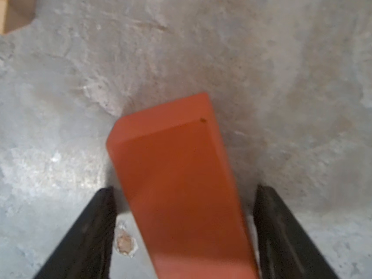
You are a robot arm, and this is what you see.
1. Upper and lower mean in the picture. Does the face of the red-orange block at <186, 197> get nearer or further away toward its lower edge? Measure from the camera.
Further away
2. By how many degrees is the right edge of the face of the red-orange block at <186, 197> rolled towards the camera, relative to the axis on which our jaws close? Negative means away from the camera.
5
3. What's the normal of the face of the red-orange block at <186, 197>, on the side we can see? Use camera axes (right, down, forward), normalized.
[-0.06, 0.52, -0.85]
